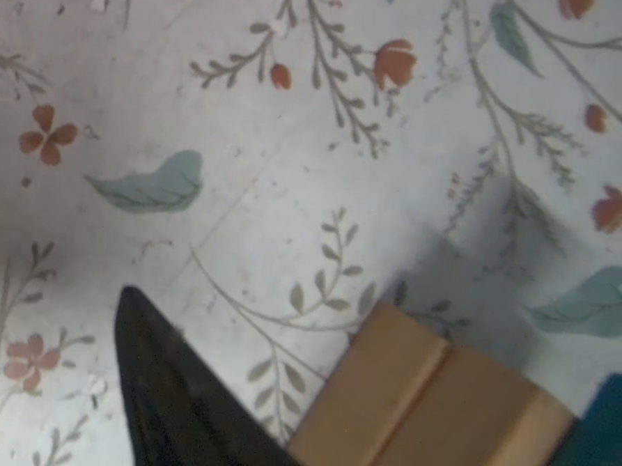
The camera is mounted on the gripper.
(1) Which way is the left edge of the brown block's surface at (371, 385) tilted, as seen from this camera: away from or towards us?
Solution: away from us
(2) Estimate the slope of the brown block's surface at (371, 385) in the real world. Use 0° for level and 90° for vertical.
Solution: 87°
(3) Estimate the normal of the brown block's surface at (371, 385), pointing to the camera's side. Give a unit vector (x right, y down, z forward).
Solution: (-0.49, -0.42, -0.76)
